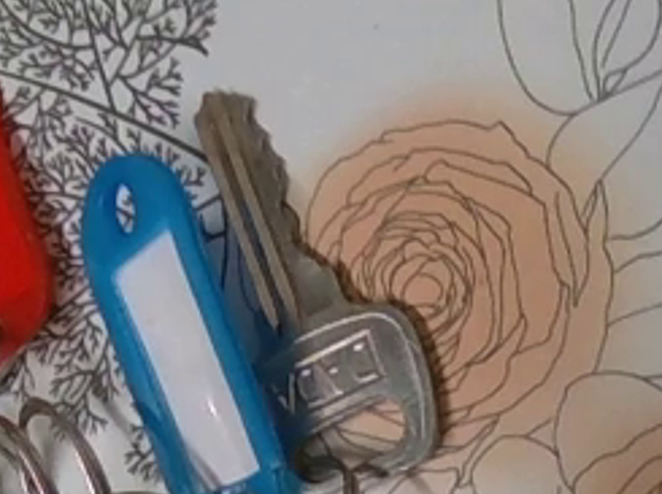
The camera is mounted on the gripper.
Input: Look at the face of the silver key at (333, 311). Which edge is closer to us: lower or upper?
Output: lower
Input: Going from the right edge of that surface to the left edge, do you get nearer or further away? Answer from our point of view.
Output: further away
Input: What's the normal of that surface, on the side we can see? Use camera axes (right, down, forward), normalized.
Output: [-0.48, -0.18, -0.86]
